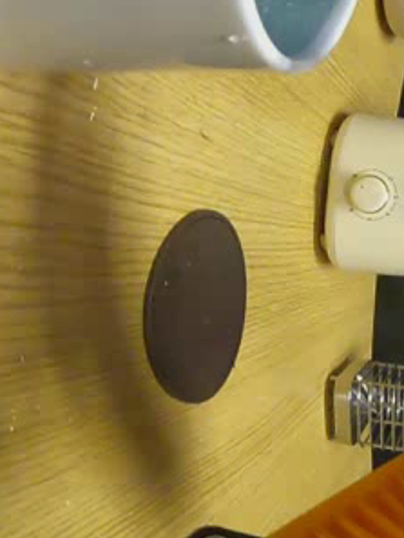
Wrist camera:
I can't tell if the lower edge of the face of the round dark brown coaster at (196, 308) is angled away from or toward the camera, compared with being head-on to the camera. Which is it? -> away
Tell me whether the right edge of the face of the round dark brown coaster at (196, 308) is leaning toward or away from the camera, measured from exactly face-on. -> away
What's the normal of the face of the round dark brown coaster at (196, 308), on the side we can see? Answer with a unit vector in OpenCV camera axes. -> (0.86, 0.12, -0.50)
